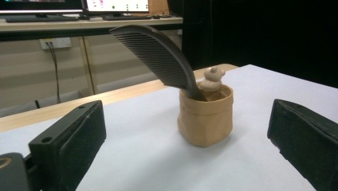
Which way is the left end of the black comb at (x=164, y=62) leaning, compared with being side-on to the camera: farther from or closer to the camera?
Closer.
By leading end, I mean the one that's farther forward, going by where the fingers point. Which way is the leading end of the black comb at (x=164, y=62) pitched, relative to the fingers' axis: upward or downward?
Down.
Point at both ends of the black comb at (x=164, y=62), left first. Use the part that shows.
(x=119, y=19) and (x=204, y=101)
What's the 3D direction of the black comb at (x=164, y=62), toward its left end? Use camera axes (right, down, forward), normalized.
x=-0.55, y=-0.42, z=-0.72
